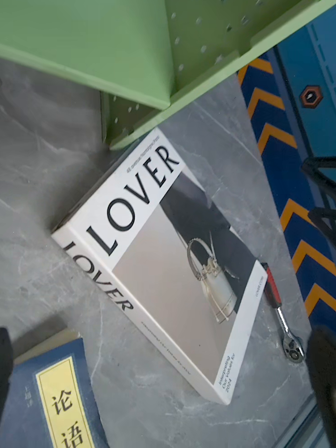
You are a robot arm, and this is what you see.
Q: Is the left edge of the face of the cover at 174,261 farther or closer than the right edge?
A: closer
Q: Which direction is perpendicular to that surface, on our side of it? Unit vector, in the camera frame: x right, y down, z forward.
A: [0.64, -0.19, -0.75]
